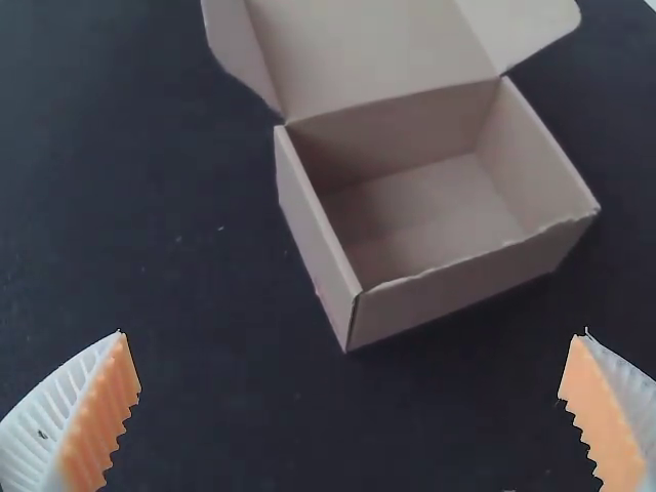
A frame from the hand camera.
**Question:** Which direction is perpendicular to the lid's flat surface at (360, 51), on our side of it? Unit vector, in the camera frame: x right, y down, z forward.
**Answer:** x=0.15, y=-0.28, z=-0.95

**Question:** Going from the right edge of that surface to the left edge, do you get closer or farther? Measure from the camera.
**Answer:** closer

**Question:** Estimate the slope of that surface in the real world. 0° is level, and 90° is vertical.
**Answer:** 15 deg

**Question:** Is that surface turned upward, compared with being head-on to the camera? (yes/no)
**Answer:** yes

